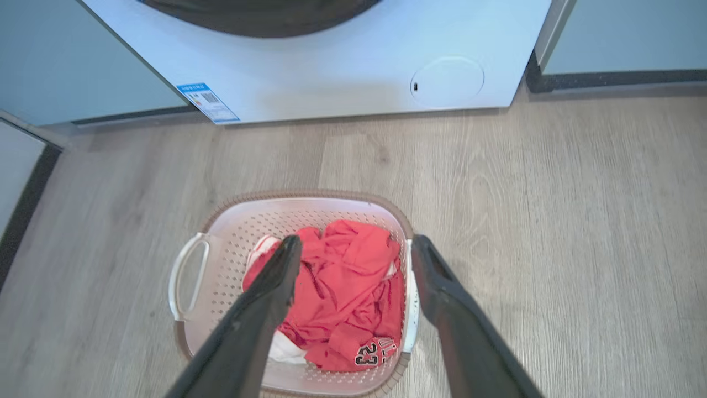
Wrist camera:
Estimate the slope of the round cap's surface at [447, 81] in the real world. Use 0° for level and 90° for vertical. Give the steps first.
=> Normal (right, down, forward): (-0.08, 0.95, -0.31)
Up: (-0.23, -0.35, -0.91)
Result: 88°
